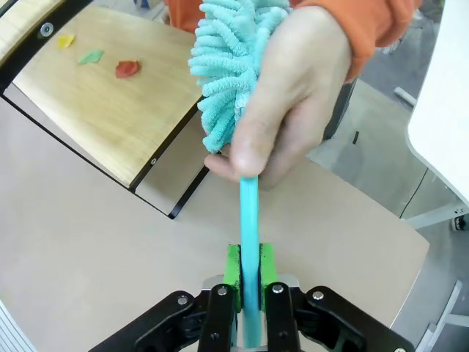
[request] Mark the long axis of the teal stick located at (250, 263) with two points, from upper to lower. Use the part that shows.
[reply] (248, 178) and (252, 347)
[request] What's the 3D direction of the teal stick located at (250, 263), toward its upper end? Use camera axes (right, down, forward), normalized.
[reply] [-0.03, -0.98, 0.22]
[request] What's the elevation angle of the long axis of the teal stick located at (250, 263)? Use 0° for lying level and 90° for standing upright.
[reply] 6°
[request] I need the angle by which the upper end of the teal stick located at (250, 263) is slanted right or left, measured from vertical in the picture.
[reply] left by 1°
